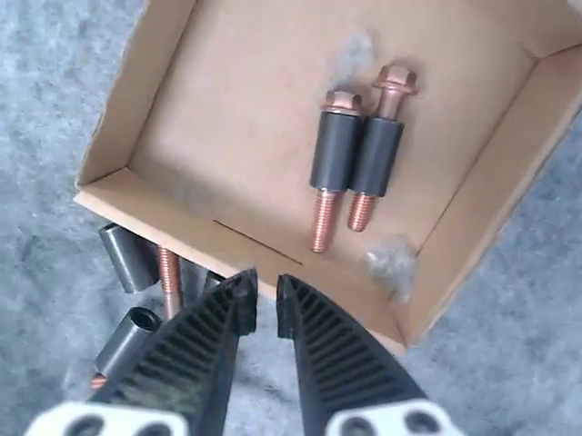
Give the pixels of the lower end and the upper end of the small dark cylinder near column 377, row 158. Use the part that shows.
column 366, row 194 and column 388, row 119
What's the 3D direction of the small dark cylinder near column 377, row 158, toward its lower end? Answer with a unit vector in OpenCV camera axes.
[-0.25, 0.95, 0.18]
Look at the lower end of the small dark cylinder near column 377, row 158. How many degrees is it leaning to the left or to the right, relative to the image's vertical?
Left by 16°.
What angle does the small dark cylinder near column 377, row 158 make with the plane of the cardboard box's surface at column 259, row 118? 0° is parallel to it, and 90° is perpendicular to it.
2°.
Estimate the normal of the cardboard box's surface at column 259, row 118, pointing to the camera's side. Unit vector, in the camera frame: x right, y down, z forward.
[-0.02, 0.22, -0.97]
